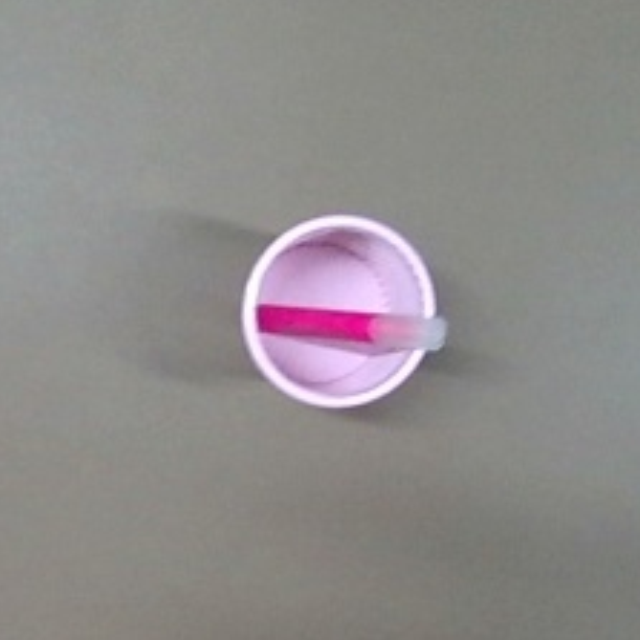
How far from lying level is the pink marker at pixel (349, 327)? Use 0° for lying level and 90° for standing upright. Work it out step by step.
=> Ends: right (445, 338); left (255, 317)
Axis, left to right (right, down, forward): x=0.73, y=0.08, z=-0.68
Up: x=0.12, y=-0.01, z=-0.99
Result: 50°
